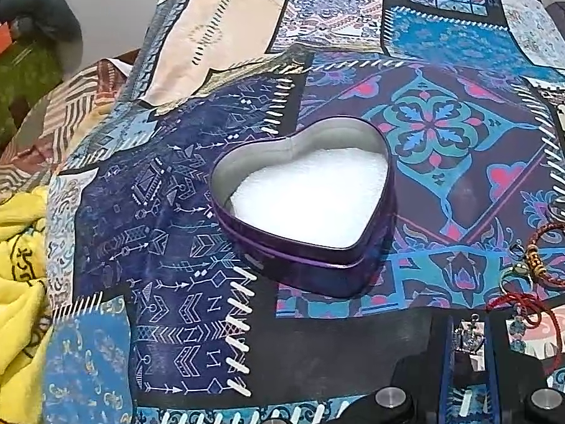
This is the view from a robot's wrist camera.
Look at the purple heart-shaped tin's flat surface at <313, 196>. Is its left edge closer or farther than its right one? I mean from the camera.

Farther

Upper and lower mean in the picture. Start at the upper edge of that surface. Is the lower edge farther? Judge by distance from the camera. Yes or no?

No

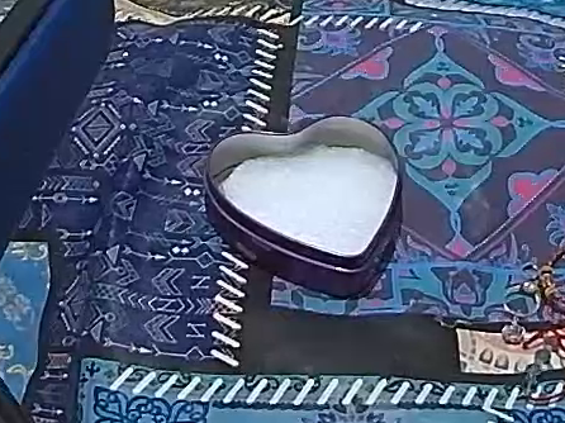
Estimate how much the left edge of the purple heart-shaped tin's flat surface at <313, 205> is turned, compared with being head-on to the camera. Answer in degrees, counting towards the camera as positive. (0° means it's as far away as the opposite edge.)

-6

